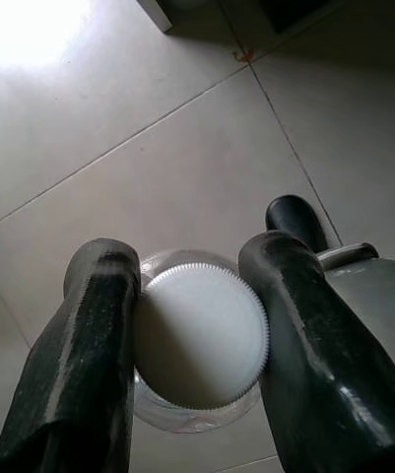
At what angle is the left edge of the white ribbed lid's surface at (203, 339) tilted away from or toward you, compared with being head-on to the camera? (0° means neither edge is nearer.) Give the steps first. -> Normal (right, down, forward): (-0.09, -0.22, -0.97)
Result: 4° away from me.
